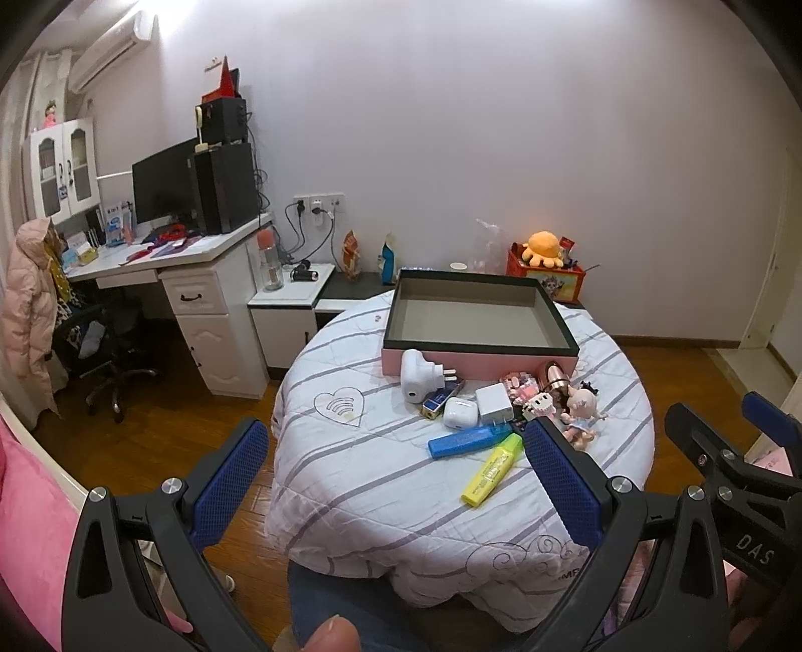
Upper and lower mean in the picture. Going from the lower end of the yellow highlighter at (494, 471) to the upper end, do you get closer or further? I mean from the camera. Further
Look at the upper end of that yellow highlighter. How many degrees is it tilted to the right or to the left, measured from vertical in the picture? 36 deg to the right
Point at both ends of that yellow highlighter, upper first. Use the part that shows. (518, 435) and (467, 506)
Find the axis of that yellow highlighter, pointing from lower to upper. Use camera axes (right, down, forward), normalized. [0.66, -0.42, 0.63]
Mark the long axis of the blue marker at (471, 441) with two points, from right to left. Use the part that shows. (513, 429) and (428, 451)
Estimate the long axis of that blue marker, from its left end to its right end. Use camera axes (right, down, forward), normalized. [0.97, -0.13, 0.21]
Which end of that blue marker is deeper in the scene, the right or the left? The right end
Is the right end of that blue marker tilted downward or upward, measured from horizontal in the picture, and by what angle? 15 deg upward
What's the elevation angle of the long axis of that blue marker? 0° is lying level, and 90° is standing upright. 1 deg
